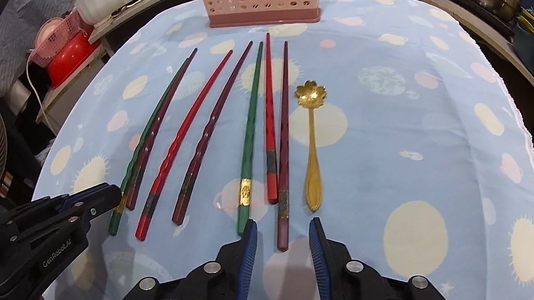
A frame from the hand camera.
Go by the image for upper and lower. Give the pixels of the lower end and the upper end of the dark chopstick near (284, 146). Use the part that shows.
(283, 251) and (285, 41)
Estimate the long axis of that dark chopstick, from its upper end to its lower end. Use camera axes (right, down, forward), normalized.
[-0.05, 0.83, -0.56]
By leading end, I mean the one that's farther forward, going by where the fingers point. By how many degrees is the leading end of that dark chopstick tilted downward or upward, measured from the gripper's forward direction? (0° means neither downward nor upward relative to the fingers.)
47 degrees up
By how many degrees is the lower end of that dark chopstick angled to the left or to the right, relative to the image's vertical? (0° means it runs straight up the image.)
1 degree left
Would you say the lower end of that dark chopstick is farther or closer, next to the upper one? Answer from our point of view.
closer
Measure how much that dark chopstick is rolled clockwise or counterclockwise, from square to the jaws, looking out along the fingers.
1 degree CW
